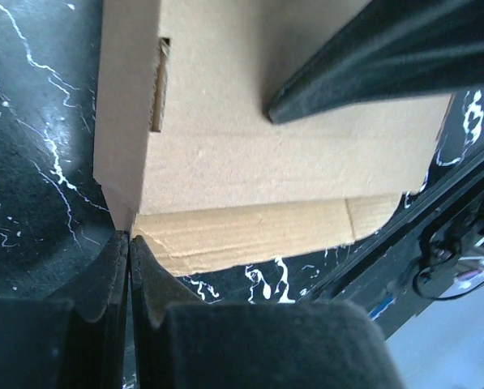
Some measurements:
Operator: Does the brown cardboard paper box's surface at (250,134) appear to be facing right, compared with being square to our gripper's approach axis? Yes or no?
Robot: Yes.
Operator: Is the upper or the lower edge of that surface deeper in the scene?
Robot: Lower.
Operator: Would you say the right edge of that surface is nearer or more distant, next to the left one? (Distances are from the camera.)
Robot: More distant.
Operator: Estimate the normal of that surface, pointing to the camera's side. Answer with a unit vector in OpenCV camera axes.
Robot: x=0.63, y=0.28, z=-0.72
